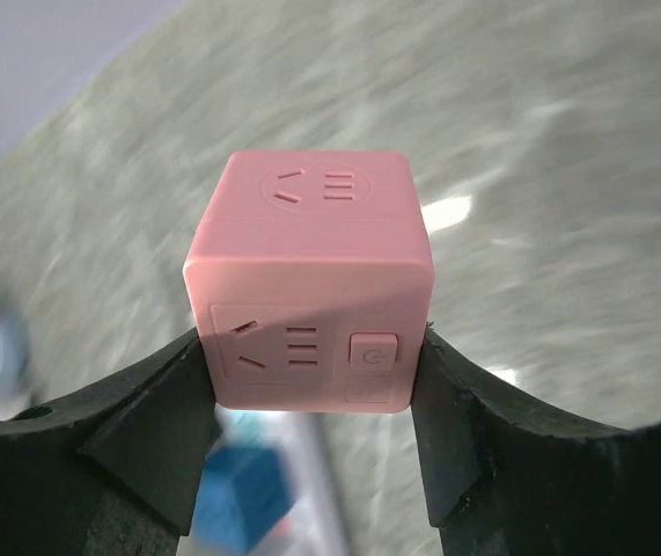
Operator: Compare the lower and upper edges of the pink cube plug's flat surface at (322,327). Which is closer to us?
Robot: The upper edge.
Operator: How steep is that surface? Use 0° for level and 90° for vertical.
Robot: 37 deg.
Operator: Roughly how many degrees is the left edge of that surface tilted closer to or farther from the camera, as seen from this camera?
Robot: 4 deg farther from the camera.
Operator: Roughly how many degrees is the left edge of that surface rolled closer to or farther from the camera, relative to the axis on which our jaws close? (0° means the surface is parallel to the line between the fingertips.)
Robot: 2 deg farther from the camera.
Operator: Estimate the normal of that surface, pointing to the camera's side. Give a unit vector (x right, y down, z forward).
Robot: x=-0.04, y=0.60, z=-0.80
